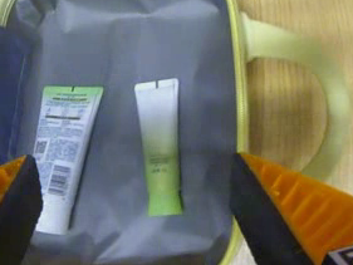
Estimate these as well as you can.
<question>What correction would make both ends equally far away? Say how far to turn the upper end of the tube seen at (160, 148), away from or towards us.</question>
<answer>Turn it towards us by 6 deg</answer>
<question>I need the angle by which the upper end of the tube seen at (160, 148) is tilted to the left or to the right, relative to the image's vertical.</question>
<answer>Left by 3 deg</answer>
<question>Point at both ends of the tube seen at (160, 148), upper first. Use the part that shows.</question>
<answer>(155, 80) and (163, 215)</answer>
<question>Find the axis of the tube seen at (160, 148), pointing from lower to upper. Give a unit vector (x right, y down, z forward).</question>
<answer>x=-0.07, y=-0.99, z=0.15</answer>
